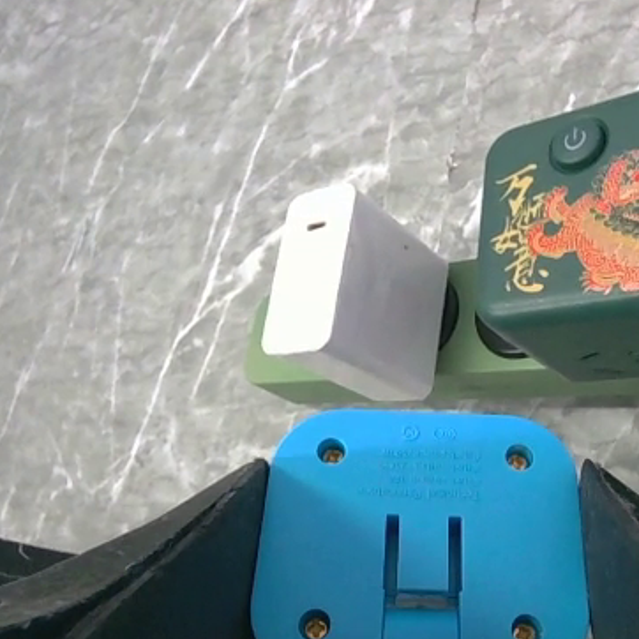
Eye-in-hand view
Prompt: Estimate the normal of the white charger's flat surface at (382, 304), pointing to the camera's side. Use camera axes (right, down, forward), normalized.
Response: (0.72, -0.07, -0.69)

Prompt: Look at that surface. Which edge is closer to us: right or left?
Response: Left

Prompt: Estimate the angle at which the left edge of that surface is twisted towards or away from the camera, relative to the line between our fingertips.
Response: 57 deg towards

